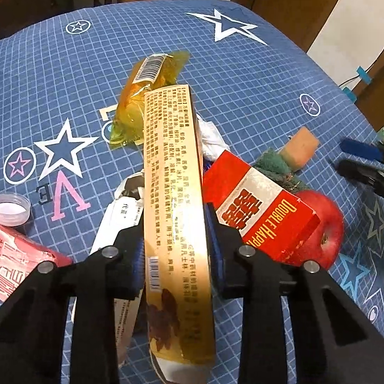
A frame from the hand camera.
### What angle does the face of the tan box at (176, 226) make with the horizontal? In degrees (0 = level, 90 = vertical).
22°

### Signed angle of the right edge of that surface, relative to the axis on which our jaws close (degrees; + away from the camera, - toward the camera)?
-14

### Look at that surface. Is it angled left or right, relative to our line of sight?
left

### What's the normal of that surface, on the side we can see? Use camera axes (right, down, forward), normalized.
(-0.17, -0.29, -0.94)

